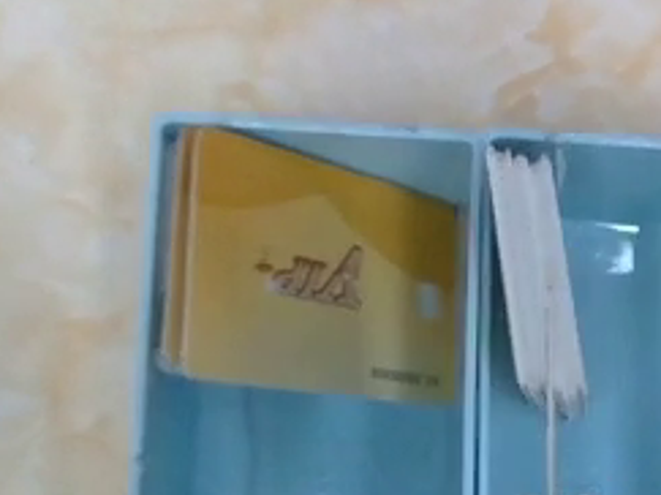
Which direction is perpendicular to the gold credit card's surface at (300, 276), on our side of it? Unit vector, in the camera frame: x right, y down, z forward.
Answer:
x=0.62, y=-0.14, z=-0.77
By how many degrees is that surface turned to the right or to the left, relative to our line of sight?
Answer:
right by 37 deg
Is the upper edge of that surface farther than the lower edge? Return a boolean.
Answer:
true
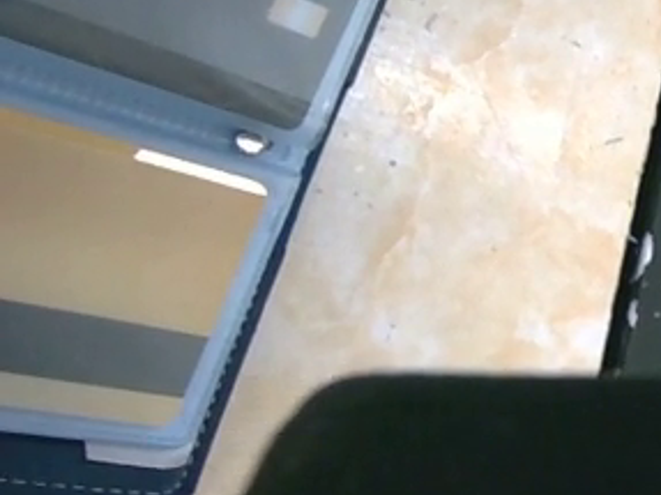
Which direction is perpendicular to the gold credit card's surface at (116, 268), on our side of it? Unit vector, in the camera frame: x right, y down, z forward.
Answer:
x=0.31, y=-0.14, z=-0.94
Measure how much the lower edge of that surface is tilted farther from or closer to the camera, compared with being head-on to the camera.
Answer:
closer by 7 deg
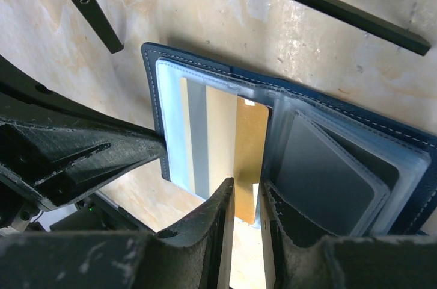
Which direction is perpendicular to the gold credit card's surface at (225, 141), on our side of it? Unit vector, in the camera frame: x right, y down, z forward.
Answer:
x=-0.63, y=0.44, z=-0.64
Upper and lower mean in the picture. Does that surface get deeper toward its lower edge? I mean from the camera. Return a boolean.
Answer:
true
